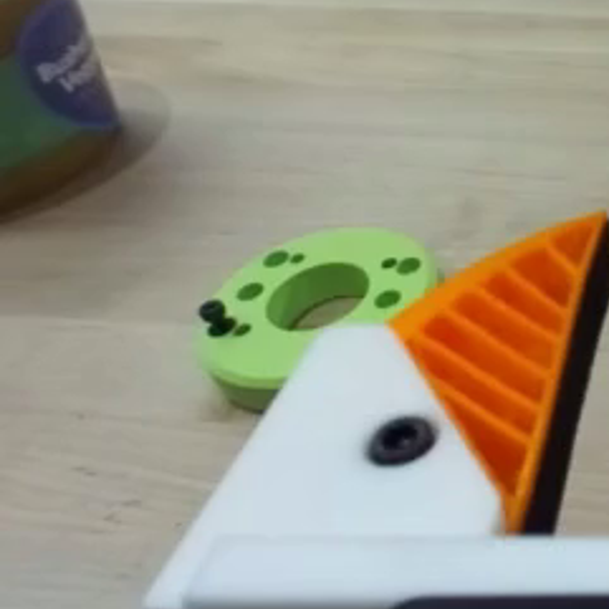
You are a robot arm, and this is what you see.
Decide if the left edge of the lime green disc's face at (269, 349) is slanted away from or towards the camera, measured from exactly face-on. Away from the camera
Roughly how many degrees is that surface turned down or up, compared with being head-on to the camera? Up by 46°
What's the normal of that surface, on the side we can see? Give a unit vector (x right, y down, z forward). x=-0.33, y=-0.70, z=-0.63
